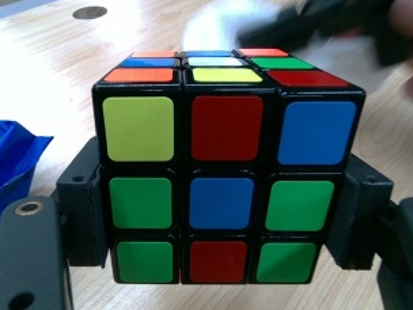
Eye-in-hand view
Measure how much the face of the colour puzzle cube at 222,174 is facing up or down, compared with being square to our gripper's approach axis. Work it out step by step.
Normal (right, down, forward): x=0.06, y=0.39, z=-0.92
Fingers: x=-0.09, y=-0.33, z=0.94
Result: 4° down
